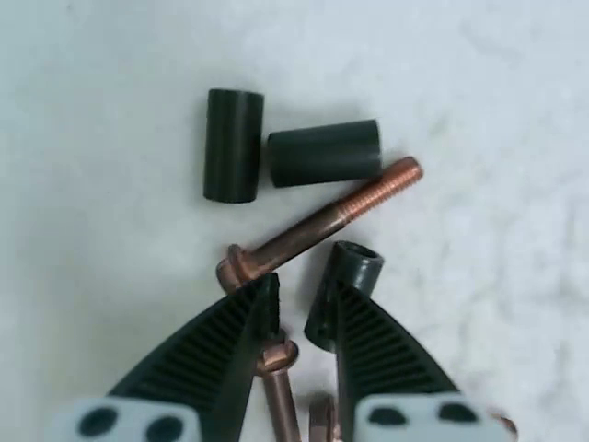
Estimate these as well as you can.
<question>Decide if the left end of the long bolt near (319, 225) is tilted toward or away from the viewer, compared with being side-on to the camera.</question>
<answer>Away from the viewer</answer>
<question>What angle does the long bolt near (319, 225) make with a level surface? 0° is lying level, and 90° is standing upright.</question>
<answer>3°</answer>
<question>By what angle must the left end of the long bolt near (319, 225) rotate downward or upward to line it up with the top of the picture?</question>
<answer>Turn it 30° upward</answer>
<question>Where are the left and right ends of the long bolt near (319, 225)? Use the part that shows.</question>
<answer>(219, 283) and (420, 166)</answer>
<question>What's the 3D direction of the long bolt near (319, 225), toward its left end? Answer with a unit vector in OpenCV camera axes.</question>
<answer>(-0.85, 0.50, 0.18)</answer>
